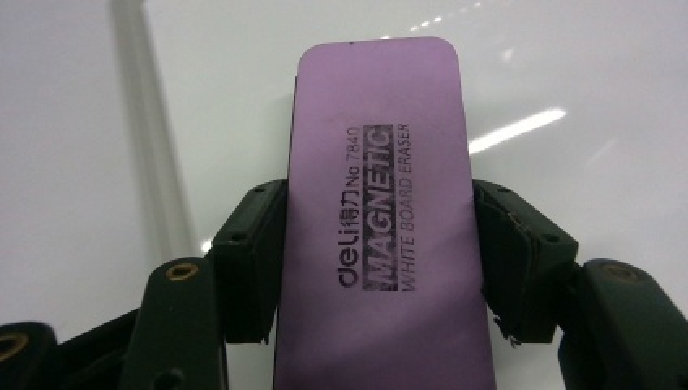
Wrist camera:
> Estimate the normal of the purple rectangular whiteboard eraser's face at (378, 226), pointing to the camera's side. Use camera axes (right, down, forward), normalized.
x=-0.09, y=-0.30, z=-0.95
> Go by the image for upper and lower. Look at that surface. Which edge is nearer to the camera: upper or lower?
Lower.
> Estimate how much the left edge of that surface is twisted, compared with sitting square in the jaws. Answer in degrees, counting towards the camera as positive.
-5
